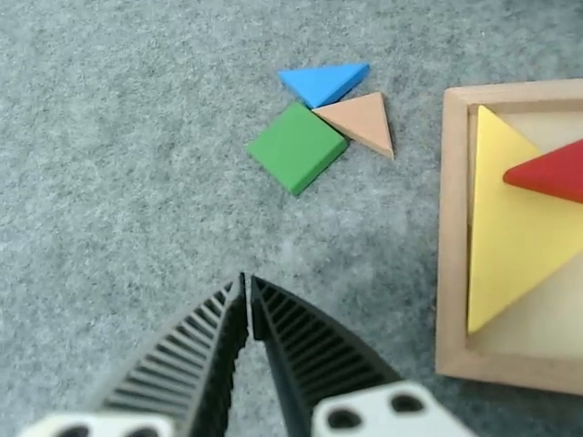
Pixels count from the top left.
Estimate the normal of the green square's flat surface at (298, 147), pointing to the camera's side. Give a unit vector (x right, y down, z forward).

x=-0.28, y=-0.33, z=-0.90

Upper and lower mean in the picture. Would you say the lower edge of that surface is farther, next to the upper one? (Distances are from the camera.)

No.

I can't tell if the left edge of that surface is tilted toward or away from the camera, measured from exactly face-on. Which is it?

Away.

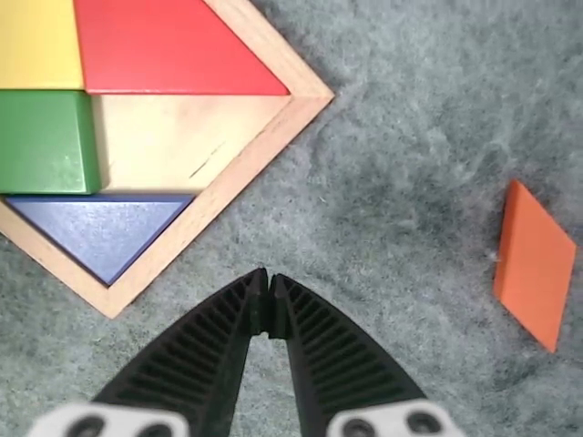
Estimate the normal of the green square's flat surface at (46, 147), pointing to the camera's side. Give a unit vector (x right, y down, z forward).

x=-0.01, y=0.25, z=-0.97

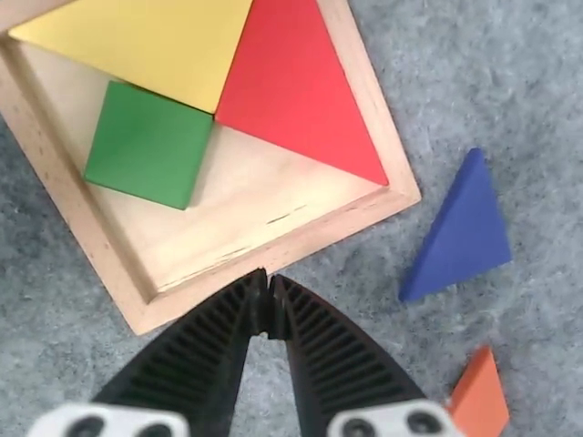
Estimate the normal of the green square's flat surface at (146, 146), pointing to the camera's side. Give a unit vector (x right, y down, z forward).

x=0.12, y=0.16, z=-0.98

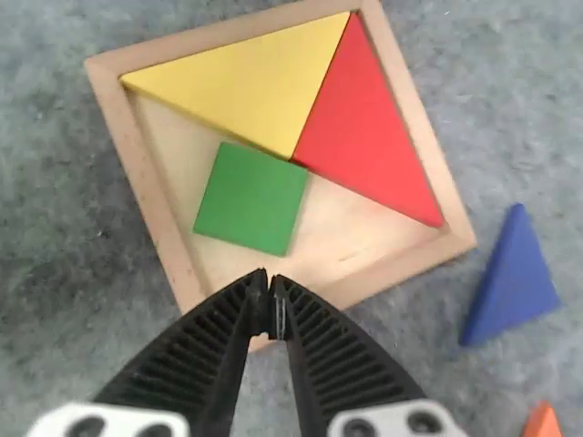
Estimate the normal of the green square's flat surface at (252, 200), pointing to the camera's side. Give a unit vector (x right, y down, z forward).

x=0.19, y=-0.10, z=-0.98

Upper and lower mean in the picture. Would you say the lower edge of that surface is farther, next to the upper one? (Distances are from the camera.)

No.

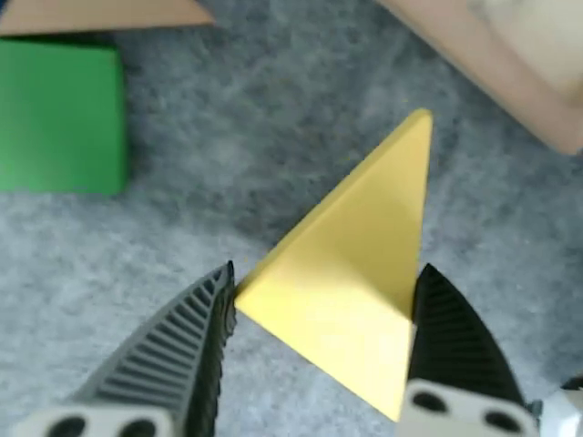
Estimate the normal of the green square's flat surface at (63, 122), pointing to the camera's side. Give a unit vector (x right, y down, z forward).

x=0.17, y=0.45, z=-0.87

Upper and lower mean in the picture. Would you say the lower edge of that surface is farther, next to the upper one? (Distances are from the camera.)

Yes.

